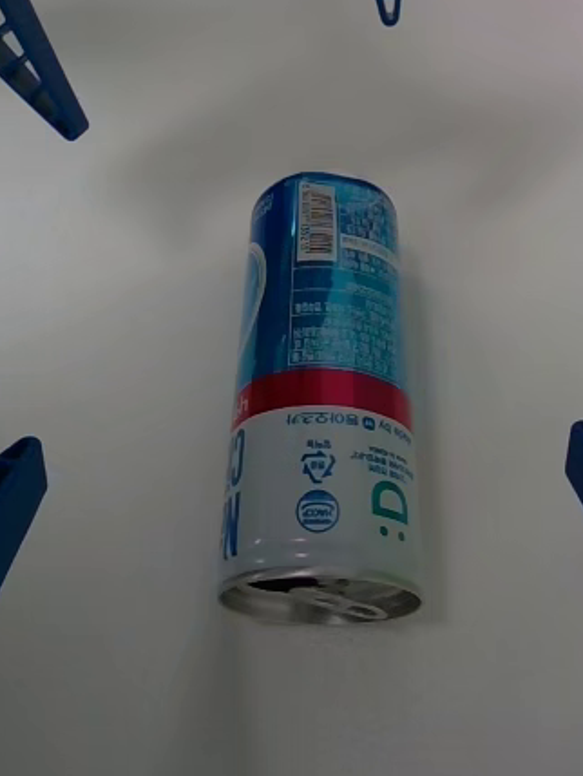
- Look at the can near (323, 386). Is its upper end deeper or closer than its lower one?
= Deeper
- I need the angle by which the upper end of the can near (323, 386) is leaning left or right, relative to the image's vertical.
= Right by 1 degree
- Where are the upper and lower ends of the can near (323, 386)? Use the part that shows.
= (326, 172) and (319, 623)
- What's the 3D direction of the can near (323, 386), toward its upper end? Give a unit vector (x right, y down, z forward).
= (0.04, -0.89, 0.46)
